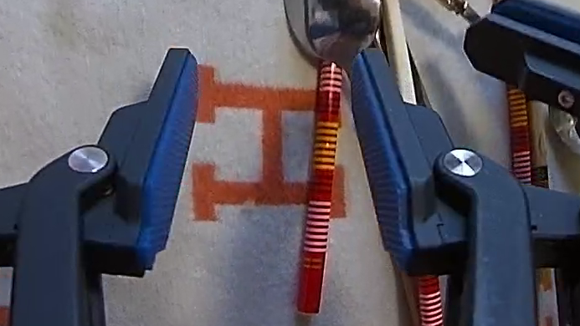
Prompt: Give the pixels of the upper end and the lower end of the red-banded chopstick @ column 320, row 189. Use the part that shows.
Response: column 331, row 62 and column 306, row 313

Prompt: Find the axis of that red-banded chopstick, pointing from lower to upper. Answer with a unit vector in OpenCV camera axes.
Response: [0.10, -1.00, 0.02]

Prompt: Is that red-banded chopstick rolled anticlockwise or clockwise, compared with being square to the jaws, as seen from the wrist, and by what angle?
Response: 8 deg clockwise.

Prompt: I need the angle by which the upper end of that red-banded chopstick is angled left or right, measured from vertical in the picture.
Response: 6 deg right.

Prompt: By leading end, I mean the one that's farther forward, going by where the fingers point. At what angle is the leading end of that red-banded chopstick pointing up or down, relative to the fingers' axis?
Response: 48 deg up.

